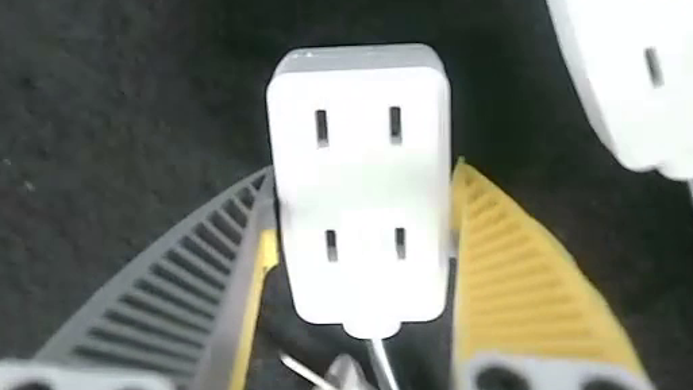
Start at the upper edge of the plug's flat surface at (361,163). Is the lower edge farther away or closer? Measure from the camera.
Farther away

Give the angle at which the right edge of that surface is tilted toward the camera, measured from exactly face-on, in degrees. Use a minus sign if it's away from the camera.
5

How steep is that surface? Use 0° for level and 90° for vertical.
1 deg

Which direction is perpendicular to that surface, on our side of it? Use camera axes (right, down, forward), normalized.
[-0.10, 0.47, -0.88]

